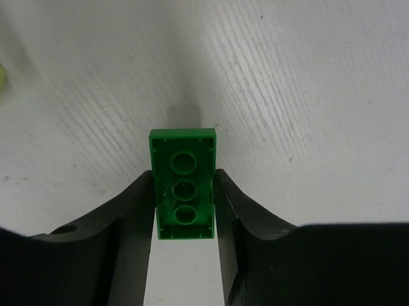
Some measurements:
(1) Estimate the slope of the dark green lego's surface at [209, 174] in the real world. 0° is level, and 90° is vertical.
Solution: 1 degree
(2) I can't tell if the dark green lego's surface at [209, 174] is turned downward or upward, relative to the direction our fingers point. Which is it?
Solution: upward
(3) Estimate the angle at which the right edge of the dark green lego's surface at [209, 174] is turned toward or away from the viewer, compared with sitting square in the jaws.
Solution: 1 degree away from the viewer
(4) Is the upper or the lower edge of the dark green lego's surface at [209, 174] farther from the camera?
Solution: the lower edge
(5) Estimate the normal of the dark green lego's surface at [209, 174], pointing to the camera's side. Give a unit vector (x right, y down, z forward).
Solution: [0.05, 0.42, -0.91]
